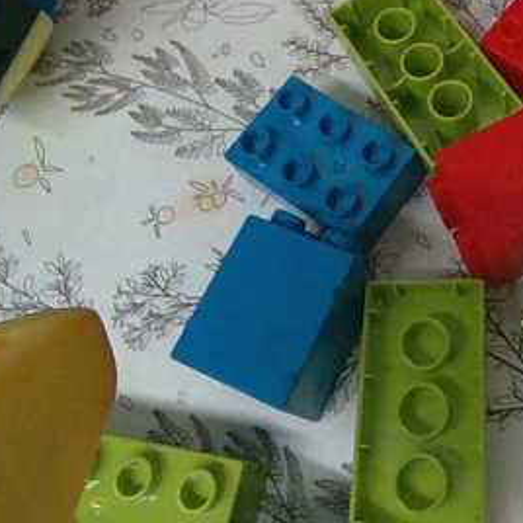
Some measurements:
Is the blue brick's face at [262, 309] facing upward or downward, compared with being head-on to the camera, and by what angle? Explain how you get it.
Normal (right, down, forward): [-0.34, -0.27, -0.90]
Result: 13 deg up
